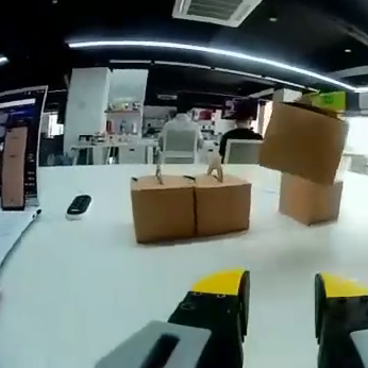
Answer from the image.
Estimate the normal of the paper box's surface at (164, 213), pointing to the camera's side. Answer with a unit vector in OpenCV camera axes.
x=0.21, y=0.22, z=-0.95

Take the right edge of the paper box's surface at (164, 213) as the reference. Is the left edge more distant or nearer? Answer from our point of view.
Nearer

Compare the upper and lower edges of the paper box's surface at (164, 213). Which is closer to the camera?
Upper

